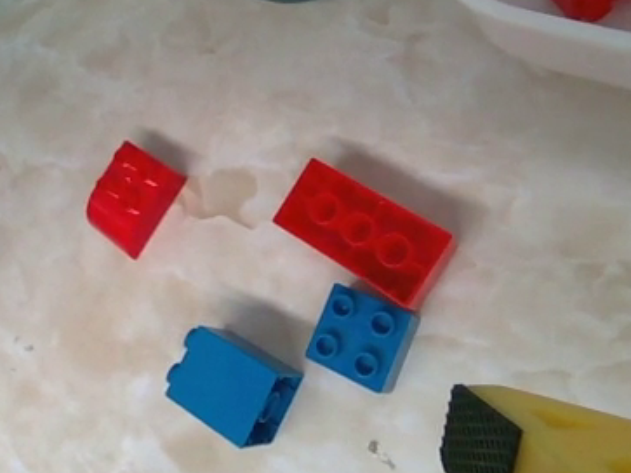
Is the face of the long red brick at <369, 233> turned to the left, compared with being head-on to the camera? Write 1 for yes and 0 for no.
1
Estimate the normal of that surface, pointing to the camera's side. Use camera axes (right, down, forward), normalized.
(-0.33, -0.11, -0.94)
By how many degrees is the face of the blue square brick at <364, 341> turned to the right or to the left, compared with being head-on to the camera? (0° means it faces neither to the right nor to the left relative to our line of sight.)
13 degrees to the left.
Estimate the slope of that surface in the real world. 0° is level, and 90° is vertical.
1 degree.
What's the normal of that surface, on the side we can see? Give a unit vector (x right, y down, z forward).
(-0.28, -0.17, -0.94)
